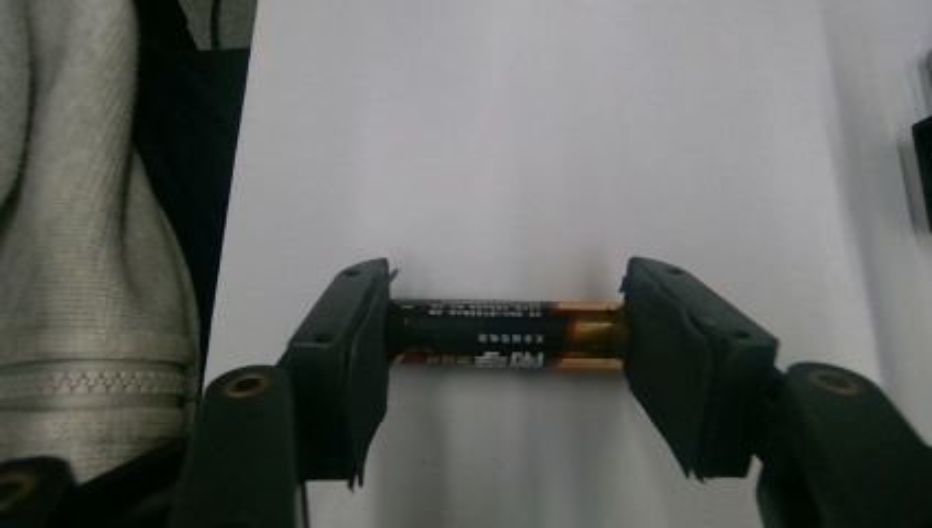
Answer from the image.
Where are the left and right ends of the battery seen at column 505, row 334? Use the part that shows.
column 387, row 330 and column 627, row 339

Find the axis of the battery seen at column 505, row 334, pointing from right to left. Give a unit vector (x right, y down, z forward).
x=-1.00, y=-0.03, z=0.02

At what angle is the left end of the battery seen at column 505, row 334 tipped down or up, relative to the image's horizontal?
up by 2 degrees

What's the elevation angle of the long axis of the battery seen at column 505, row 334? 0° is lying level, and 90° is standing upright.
0 degrees

